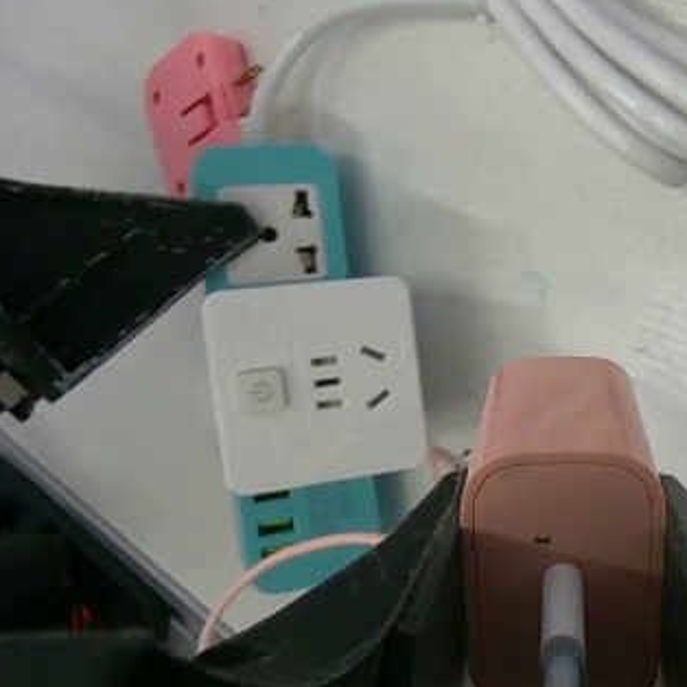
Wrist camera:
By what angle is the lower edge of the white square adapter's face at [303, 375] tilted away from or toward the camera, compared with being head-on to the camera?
Away by 2°.
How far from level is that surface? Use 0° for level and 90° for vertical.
51°.
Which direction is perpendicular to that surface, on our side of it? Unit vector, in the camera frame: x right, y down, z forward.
(0.01, 0.00, -1.00)
